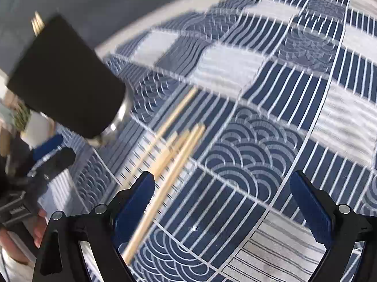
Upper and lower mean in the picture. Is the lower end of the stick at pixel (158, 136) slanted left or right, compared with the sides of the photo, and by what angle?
left by 36 degrees
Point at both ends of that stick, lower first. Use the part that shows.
(123, 186) and (195, 88)
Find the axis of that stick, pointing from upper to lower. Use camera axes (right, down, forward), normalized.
[-0.60, 0.80, -0.03]
